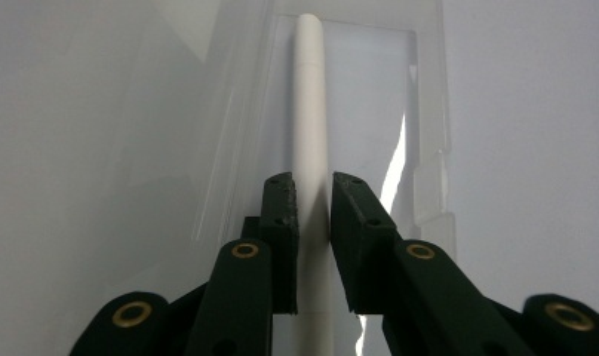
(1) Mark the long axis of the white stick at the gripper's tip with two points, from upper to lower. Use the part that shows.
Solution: x=308, y=14 and x=315, y=355
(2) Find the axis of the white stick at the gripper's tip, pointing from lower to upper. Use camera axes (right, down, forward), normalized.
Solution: x=-0.01, y=-0.93, z=0.36
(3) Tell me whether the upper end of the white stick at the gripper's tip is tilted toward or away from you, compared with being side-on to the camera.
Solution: away from me
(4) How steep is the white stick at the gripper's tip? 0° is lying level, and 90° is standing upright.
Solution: 2°
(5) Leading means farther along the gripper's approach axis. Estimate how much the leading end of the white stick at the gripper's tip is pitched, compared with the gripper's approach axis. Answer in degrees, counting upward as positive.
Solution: 52
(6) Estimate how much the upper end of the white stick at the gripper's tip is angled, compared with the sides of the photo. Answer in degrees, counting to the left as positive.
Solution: 1
